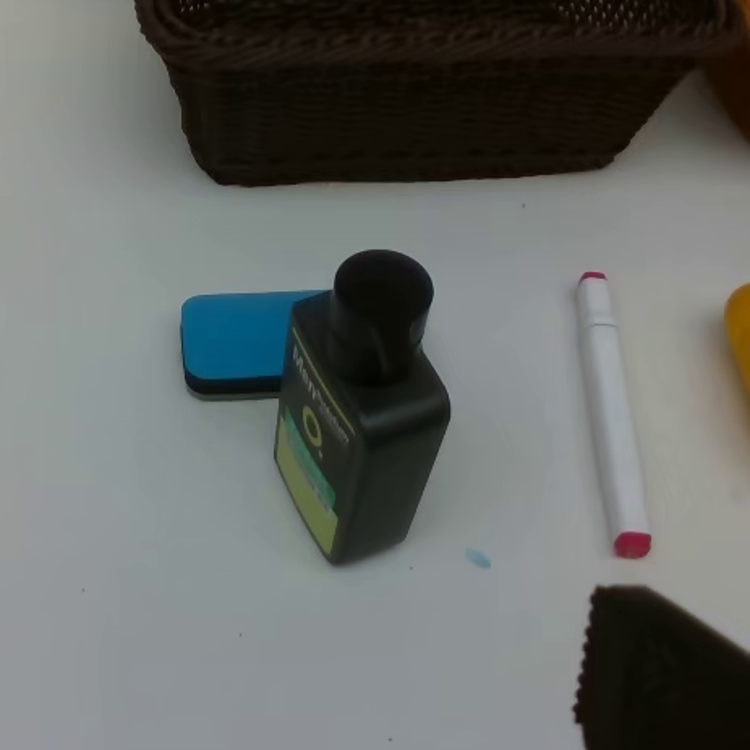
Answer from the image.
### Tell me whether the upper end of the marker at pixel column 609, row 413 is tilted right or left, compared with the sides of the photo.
Left

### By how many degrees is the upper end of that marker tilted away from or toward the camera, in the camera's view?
36° away

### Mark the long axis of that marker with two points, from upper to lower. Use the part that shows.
column 589, row 272 and column 631, row 558

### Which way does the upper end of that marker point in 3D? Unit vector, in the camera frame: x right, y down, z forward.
x=0.02, y=-0.79, z=0.61

